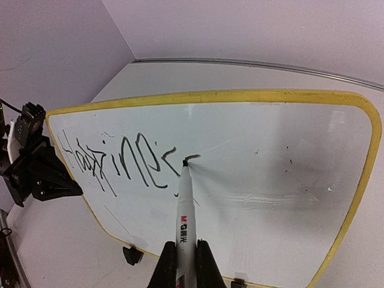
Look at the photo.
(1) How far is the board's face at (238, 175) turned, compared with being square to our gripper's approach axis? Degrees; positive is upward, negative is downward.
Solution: -7
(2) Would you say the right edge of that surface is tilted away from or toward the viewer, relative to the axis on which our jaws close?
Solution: toward
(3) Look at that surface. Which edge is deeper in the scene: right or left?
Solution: left
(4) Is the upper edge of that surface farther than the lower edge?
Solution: no
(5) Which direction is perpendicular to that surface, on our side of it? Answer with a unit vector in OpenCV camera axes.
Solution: (-0.41, 0.49, -0.77)
